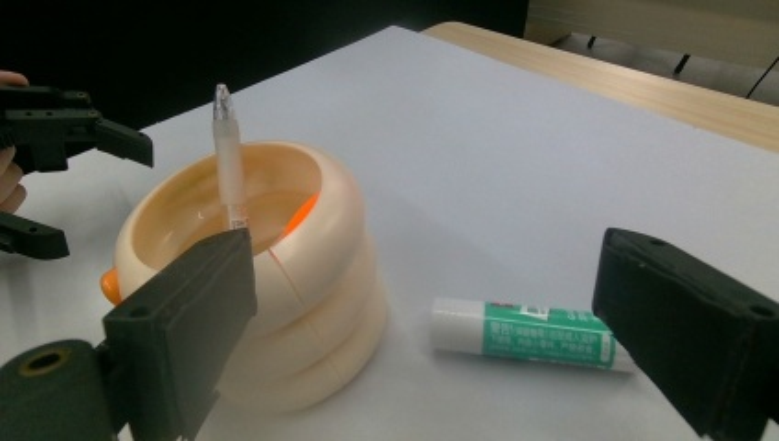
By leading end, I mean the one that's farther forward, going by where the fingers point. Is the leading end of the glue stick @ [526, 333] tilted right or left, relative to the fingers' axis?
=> Left
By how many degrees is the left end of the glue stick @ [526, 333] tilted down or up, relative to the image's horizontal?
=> 7 deg up
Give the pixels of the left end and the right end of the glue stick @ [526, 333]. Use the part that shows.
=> [432, 322] and [636, 347]
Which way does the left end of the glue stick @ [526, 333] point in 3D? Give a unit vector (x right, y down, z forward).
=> x=-0.96, y=-0.06, z=0.26
